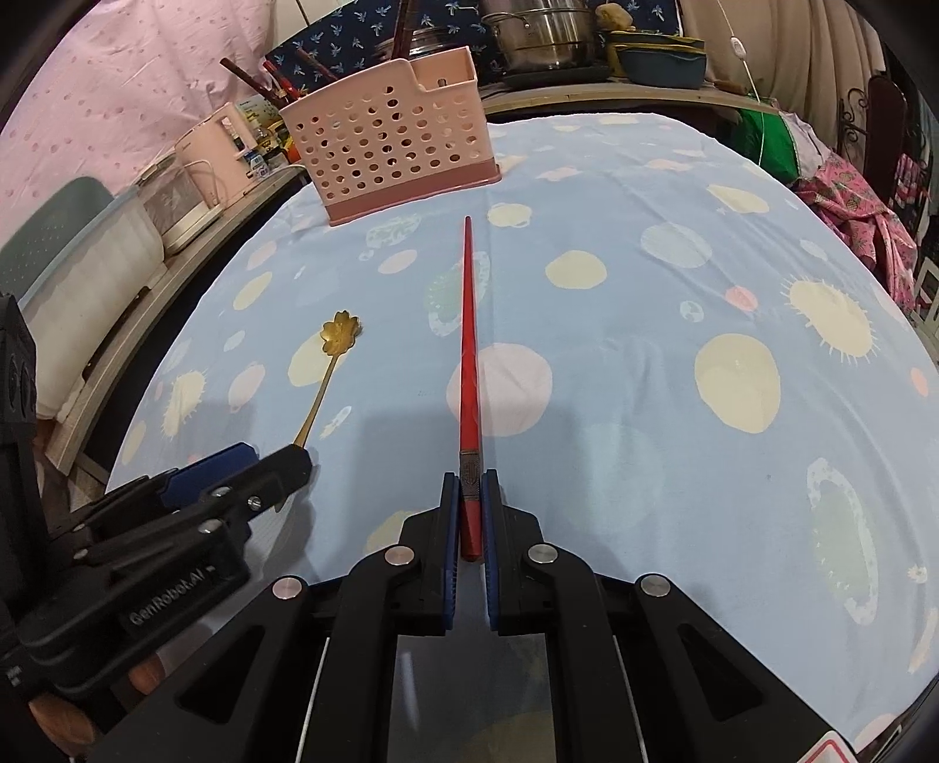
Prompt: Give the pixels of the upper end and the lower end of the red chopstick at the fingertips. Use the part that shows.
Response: x=467, y=216 and x=472, y=562

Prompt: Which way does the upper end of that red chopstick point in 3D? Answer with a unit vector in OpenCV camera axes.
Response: [-0.01, -0.75, 0.66]

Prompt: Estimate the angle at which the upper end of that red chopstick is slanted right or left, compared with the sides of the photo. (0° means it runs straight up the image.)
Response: left by 1°

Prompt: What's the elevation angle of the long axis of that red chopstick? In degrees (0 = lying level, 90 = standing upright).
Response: 2°

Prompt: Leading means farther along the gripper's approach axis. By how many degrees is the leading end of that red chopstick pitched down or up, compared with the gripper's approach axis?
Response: up by 36°

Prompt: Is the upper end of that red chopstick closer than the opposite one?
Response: no

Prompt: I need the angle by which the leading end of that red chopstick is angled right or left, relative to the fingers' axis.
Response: left by 1°

